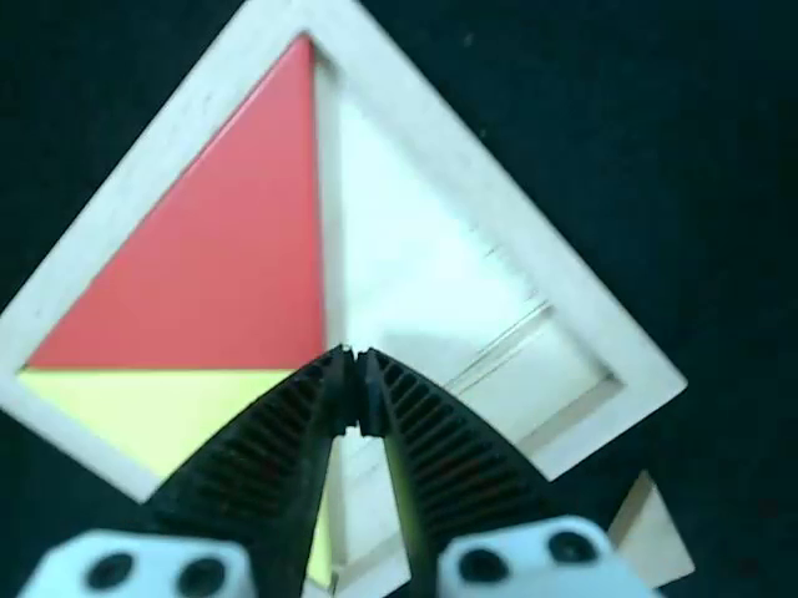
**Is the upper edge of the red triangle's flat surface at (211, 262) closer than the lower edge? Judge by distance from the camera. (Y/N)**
Y

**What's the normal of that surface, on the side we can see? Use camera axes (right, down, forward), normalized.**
x=0.01, y=0.43, z=-0.90

